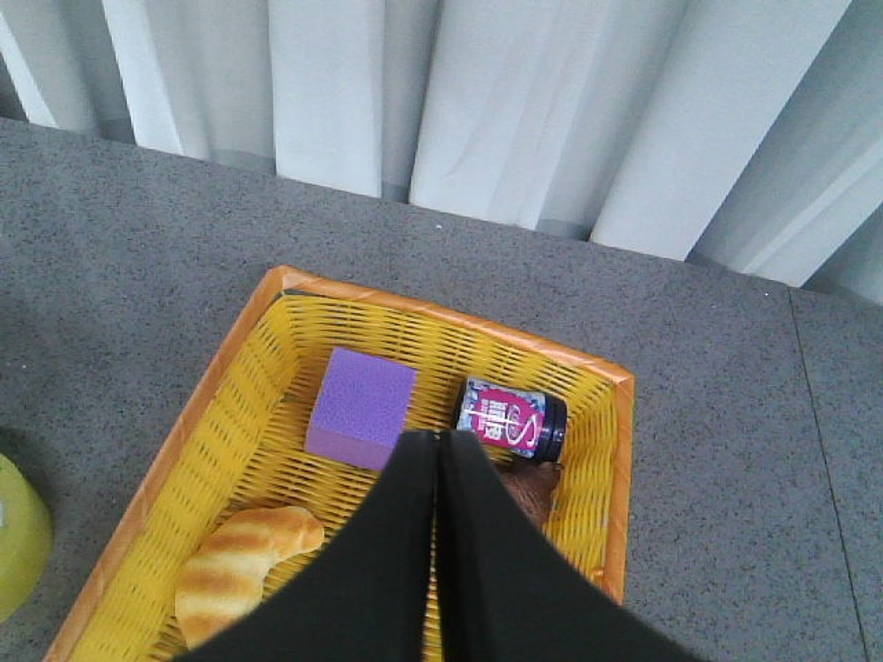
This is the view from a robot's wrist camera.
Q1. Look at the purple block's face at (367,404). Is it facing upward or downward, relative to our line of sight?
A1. Up

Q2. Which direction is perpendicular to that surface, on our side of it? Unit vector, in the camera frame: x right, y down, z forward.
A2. (0.22, -0.49, -0.85)

